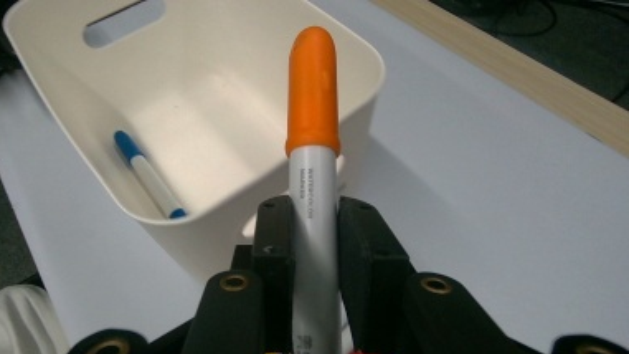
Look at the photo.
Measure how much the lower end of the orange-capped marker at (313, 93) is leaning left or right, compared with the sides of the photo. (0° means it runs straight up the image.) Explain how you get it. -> Ends: lower (313, 154); upper (314, 27)
Result: 0°
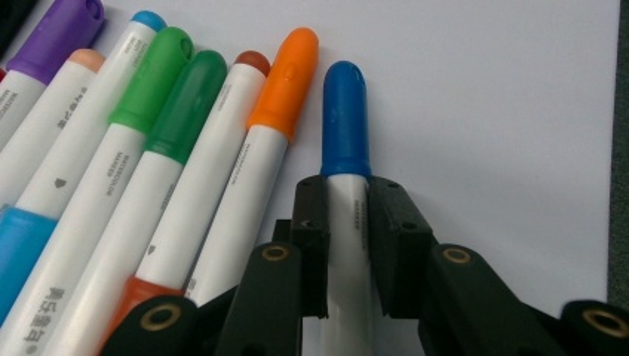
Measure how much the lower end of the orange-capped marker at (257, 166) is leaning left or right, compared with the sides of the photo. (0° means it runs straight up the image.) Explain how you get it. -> Ends: lower (206, 307); upper (307, 28)
Result: Left by 20°
